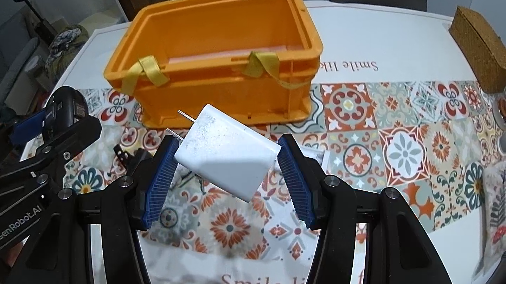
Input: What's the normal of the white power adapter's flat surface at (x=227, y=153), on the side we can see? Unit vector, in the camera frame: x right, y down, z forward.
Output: (0.05, -0.02, -1.00)
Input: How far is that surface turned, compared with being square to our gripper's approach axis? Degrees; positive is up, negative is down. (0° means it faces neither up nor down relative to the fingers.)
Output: 31
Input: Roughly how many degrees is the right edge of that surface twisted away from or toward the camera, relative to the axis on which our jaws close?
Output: 4 degrees toward.
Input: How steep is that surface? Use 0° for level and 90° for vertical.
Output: 24 degrees.
